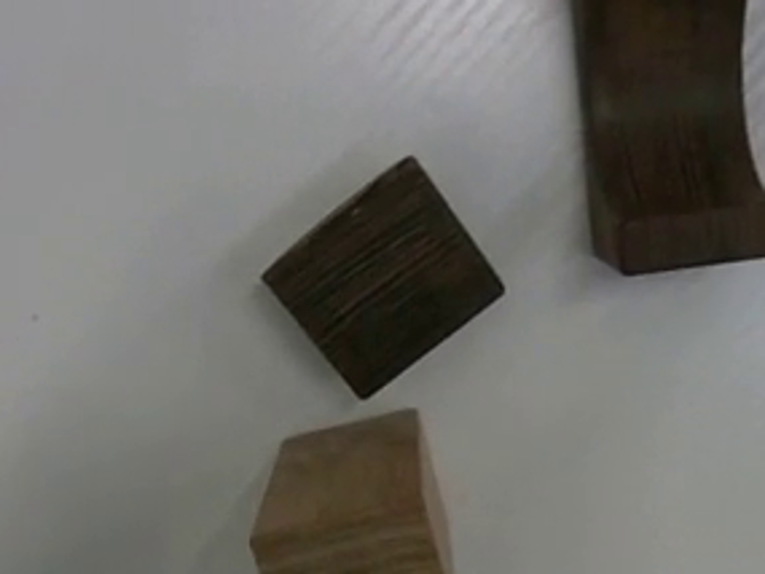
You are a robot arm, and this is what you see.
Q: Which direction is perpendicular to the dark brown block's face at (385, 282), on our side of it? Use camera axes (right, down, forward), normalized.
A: x=-0.02, y=0.14, z=-0.99
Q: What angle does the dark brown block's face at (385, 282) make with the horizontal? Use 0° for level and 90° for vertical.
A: 1 deg
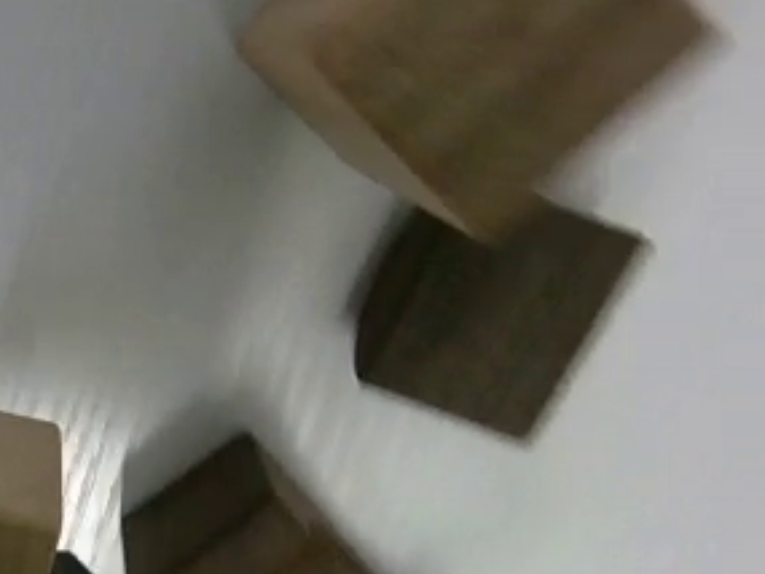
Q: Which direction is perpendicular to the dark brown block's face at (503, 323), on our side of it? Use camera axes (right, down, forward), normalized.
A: x=0.28, y=0.25, z=-0.93
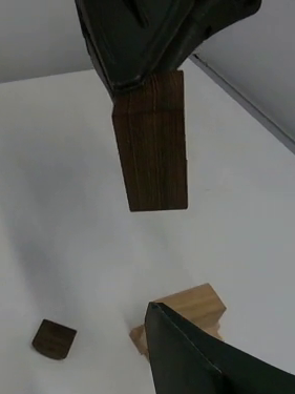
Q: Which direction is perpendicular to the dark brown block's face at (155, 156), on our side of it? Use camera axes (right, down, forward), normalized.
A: x=-0.06, y=0.64, z=-0.76
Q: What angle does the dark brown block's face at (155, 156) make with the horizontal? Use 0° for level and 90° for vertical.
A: 89 deg
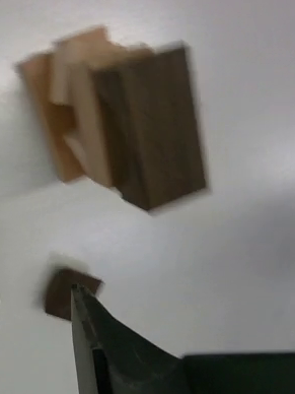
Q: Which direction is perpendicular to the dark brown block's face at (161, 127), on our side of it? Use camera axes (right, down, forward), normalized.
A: x=0.43, y=0.22, z=-0.88
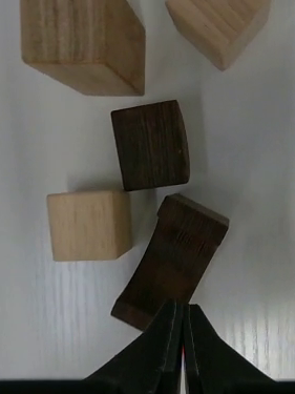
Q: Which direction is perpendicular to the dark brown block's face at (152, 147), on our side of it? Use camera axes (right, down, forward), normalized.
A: x=-0.19, y=0.03, z=-0.98
